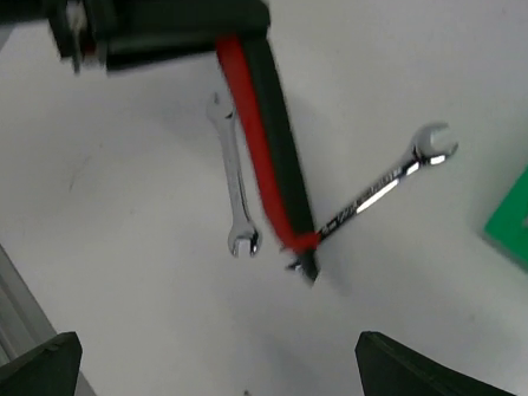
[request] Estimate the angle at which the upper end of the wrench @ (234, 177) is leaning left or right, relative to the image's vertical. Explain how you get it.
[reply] Ends: upper (219, 92); lower (247, 256)
Result: 10° left
